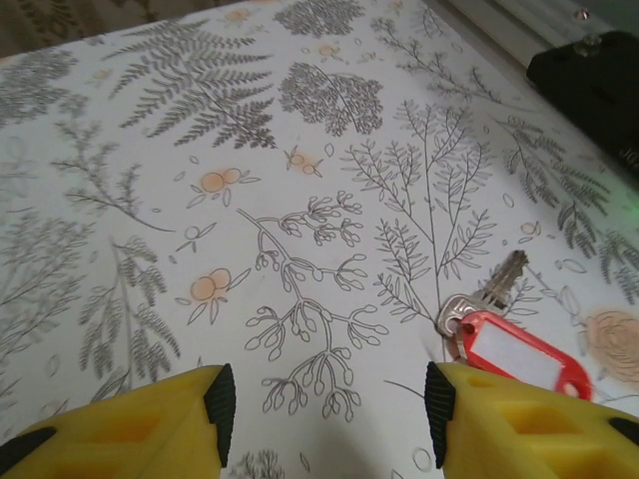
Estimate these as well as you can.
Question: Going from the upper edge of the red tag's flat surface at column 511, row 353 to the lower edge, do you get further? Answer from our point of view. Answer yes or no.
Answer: no

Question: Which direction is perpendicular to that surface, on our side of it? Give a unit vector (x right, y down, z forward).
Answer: [0.03, -0.49, -0.87]

